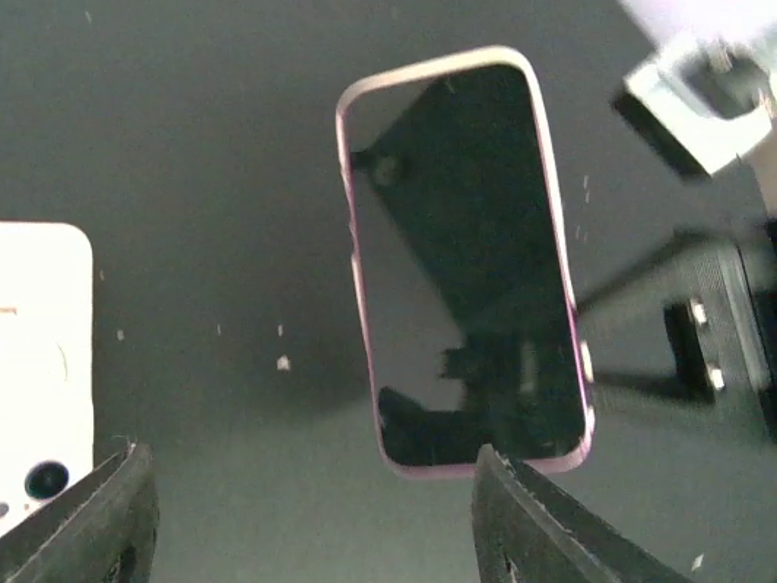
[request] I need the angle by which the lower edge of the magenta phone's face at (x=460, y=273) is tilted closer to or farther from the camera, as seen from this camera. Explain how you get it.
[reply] Normal (right, down, forward): [-0.15, -0.09, -0.98]
Result: 7° closer to the camera
